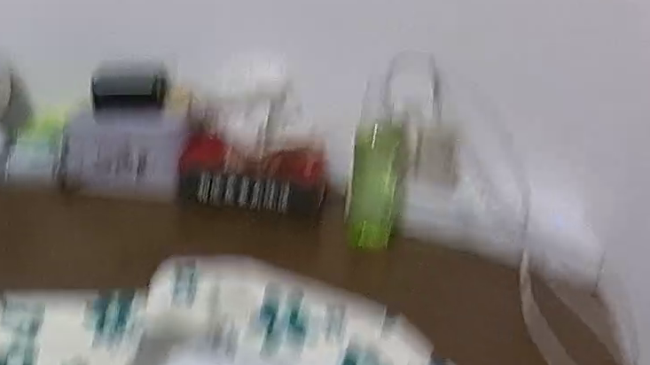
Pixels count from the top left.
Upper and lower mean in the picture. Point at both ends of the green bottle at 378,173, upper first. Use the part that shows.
386,95 and 367,250
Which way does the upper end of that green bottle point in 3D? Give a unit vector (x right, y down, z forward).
[0.16, -0.97, -0.15]
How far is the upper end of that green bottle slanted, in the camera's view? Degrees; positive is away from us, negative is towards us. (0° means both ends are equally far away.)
-7
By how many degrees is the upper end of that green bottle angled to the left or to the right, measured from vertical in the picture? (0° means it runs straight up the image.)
7° right
